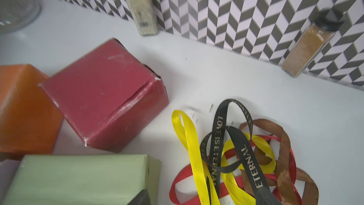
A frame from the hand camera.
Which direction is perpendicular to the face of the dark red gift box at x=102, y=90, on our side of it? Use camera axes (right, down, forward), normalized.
(-0.04, -0.48, -0.88)
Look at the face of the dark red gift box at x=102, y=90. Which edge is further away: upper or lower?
Upper.
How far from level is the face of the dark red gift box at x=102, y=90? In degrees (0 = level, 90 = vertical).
4 deg.
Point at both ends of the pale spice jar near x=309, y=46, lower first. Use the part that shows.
x=287, y=72 and x=338, y=11
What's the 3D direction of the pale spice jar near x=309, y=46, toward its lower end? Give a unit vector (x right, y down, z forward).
(-0.01, 0.61, 0.79)
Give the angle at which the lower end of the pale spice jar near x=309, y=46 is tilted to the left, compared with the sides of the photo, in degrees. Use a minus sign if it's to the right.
40
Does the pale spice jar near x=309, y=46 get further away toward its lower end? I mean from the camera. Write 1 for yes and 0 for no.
1
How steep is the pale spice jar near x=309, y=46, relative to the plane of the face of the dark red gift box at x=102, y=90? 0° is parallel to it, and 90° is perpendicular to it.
81 deg.
